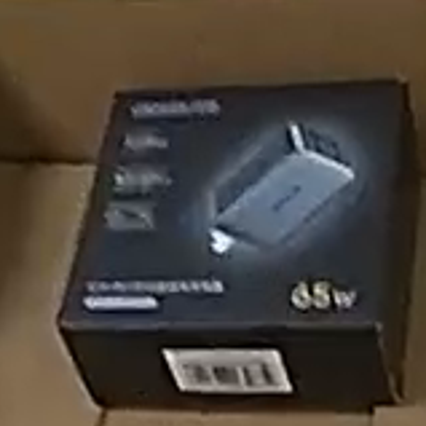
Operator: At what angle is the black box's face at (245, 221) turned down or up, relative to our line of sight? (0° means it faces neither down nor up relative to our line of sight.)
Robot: 38 deg up
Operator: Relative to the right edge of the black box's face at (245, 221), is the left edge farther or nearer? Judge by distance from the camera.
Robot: farther
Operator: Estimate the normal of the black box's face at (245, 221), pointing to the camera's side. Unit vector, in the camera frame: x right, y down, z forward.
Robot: [-0.22, -0.61, -0.76]
